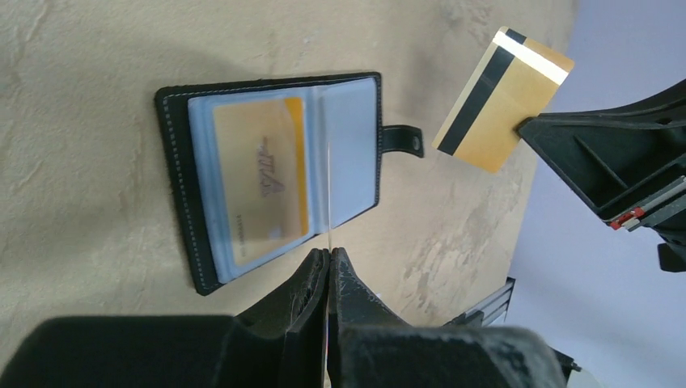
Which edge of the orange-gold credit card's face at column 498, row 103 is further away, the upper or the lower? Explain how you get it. Normal (right, down, forward): (-0.09, 0.47, -0.88)
Result: Lower.
